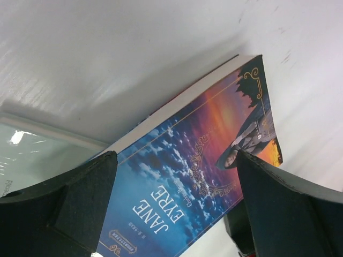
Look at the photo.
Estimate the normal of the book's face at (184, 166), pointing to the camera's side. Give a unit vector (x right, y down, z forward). x=0.45, y=0.33, z=-0.83
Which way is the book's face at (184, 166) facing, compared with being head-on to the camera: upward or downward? Downward
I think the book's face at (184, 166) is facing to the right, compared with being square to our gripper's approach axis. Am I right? Yes
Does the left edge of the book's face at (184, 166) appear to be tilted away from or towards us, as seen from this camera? Towards us
